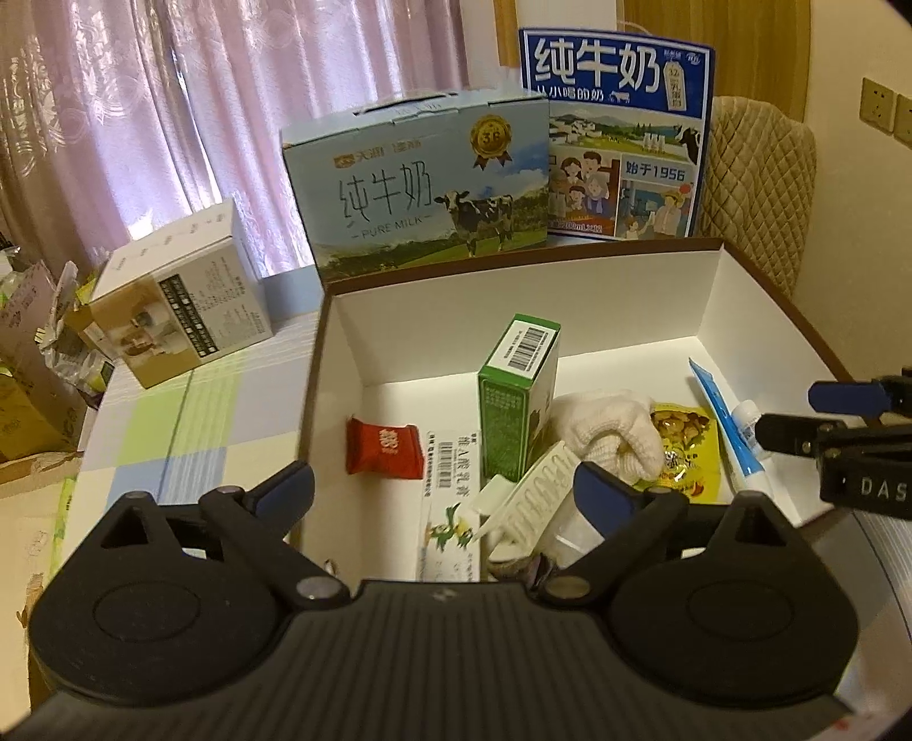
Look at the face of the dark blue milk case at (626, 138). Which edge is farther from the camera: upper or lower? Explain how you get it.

Normal (right, down, forward): (-0.30, 0.70, -0.65)
Result: the lower edge

